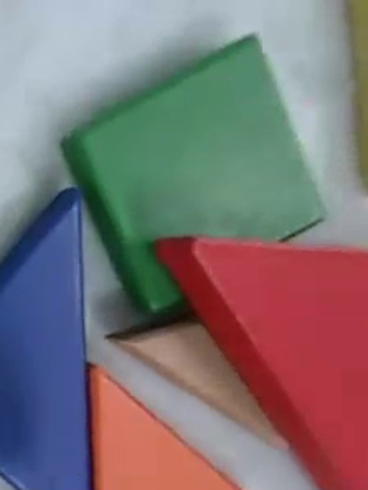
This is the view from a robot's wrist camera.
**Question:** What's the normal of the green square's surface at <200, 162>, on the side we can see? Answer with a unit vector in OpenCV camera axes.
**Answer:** [0.45, 0.01, -0.89]

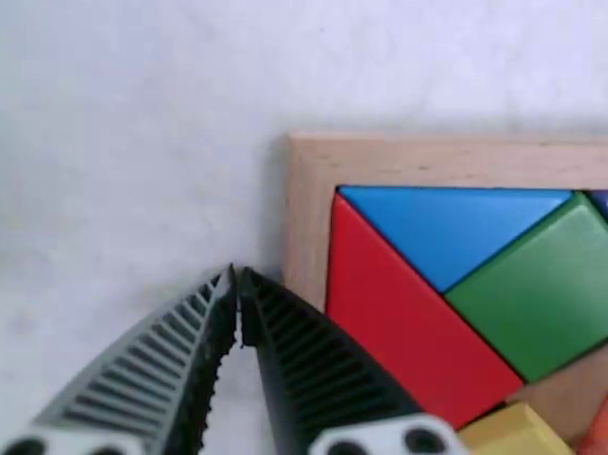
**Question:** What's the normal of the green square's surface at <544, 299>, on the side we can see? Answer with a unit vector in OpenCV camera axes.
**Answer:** [0.02, 0.38, -0.92]

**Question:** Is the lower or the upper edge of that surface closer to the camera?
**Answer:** The upper edge

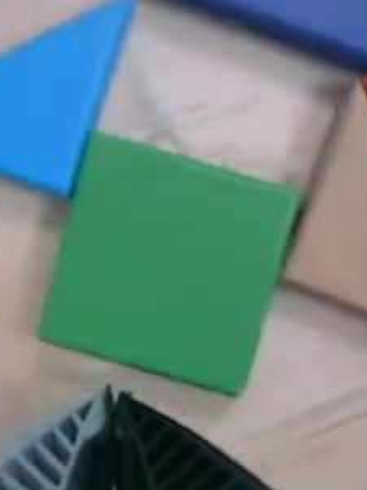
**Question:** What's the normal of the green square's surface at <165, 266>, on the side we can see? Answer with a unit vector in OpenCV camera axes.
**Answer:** [0.01, 0.05, -1.00]

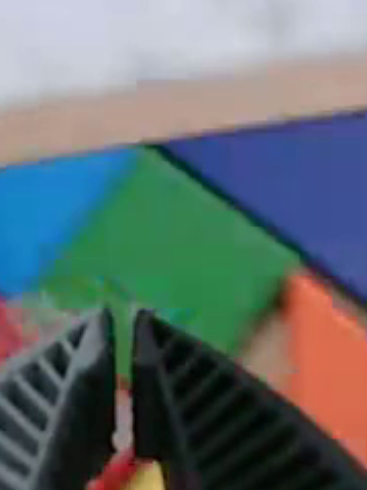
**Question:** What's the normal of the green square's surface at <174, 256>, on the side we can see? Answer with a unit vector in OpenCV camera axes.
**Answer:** [0.01, 0.06, -1.00]

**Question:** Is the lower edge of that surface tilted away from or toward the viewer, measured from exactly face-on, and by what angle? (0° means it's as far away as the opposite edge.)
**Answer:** 4° away from the viewer

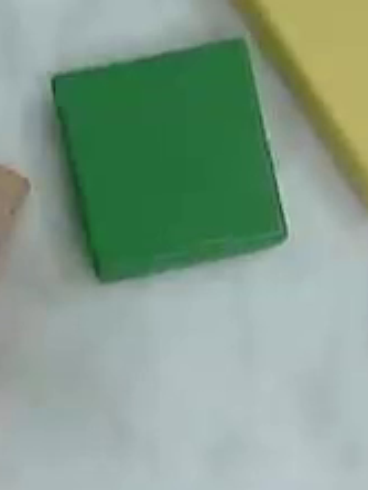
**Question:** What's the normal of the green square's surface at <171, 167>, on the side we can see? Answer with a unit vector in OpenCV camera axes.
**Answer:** [0.06, -0.21, -0.98]

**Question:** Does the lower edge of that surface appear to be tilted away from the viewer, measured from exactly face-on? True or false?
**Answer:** False

